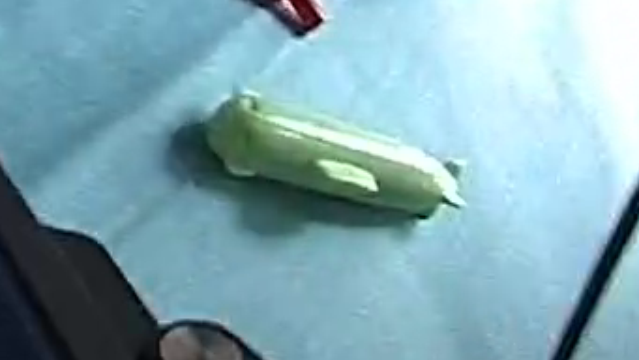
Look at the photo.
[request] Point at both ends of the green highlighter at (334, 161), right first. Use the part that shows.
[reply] (462, 196) and (204, 125)
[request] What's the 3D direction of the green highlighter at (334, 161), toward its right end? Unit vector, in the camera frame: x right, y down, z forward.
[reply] (0.74, 0.21, 0.64)
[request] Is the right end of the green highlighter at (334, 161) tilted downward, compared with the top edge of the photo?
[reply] Yes.
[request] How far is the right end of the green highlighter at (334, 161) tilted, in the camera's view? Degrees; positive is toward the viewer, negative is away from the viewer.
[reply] -41
